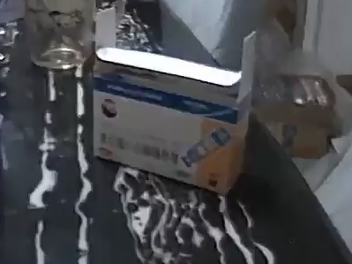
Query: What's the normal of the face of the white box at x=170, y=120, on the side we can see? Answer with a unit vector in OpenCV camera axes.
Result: (-0.39, 0.36, -0.85)
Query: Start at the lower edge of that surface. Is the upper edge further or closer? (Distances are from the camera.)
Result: closer
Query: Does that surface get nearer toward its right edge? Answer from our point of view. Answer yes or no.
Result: yes
